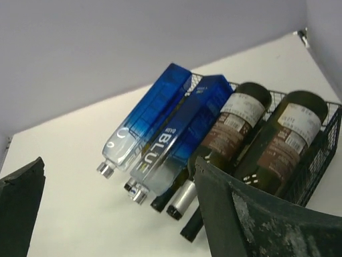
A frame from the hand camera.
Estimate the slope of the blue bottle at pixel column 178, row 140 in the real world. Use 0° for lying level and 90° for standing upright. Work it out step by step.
Ends: lower column 133, row 200; upper column 225, row 77
Axis, upper to lower (right, down, forward): x=-0.57, y=0.75, z=-0.34
Up: x=-0.34, y=-0.56, z=-0.75
Result: 1°.
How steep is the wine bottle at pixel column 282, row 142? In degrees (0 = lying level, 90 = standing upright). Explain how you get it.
Ends: upper column 311, row 92; lower column 254, row 188
Axis, lower to upper (right, down, forward): x=0.56, y=-0.76, z=0.33
Up: x=-0.34, y=-0.56, z=-0.75
Result: 0°.
